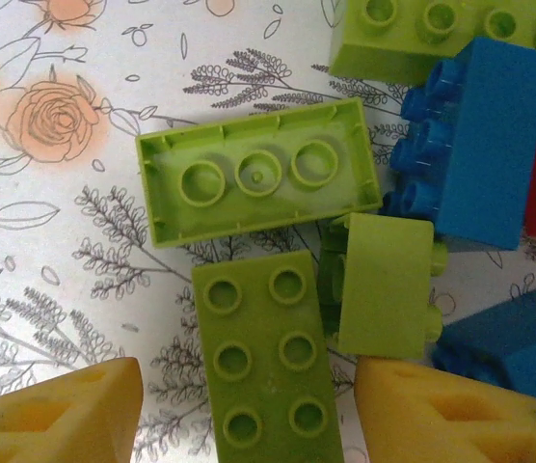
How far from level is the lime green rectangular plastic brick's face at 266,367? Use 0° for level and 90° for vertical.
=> 3°
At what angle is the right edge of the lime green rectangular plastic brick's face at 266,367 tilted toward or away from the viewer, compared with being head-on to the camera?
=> away from the viewer by 2°
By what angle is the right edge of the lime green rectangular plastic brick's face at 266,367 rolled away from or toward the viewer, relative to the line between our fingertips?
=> toward the viewer by 1°
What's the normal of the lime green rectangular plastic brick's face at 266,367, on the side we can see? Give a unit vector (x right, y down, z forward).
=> (0.04, -0.10, -0.99)
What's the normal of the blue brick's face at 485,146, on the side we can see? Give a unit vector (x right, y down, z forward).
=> (0.04, -0.07, -1.00)
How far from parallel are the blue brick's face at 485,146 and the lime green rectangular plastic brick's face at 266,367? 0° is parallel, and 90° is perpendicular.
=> 2°
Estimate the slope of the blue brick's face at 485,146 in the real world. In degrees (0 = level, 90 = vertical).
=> 2°
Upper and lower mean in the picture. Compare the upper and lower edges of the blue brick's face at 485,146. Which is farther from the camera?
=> the upper edge
